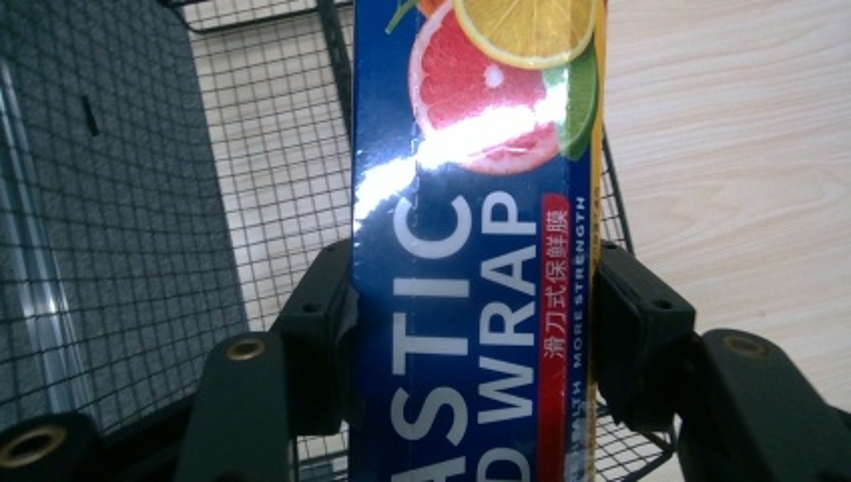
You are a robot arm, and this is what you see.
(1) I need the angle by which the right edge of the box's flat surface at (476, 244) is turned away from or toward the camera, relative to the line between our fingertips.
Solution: toward by 3°
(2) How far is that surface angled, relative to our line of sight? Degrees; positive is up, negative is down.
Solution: 0
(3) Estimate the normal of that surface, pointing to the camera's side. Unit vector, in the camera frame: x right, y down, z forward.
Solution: [-0.06, 0.00, -1.00]
